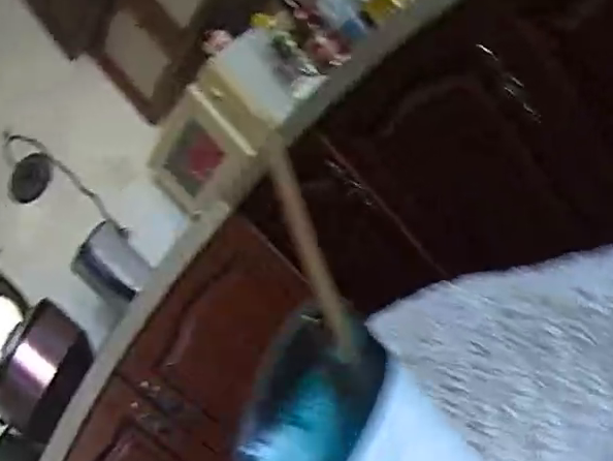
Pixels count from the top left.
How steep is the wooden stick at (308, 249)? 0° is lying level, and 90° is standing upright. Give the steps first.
Ends: upper (269, 137); lower (355, 359)
Axis, lower to upper (right, down, forward): (-0.40, -0.89, 0.20)
Up: (-0.72, -0.69, -0.10)
Result: 62 deg.
